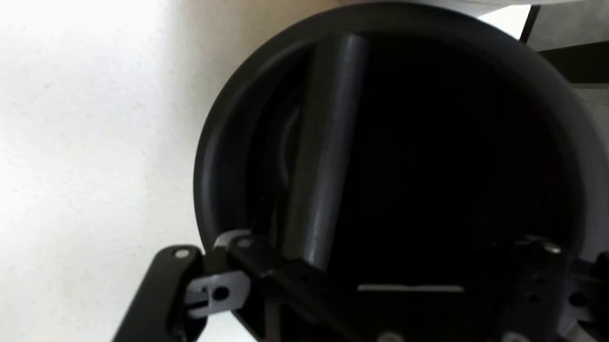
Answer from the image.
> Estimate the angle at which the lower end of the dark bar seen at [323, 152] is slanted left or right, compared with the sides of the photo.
Left by 11 degrees.
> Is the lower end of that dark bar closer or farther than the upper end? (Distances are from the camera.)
Farther.
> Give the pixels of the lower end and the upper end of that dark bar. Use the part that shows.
[301, 266] and [347, 33]
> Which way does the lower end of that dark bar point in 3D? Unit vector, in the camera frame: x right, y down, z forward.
(-0.18, 0.95, 0.24)
